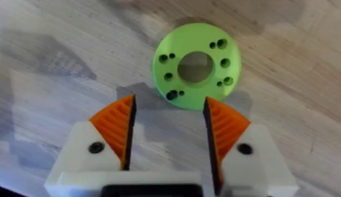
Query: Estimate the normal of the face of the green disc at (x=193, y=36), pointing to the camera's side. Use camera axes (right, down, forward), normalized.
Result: x=-0.01, y=0.39, z=-0.92
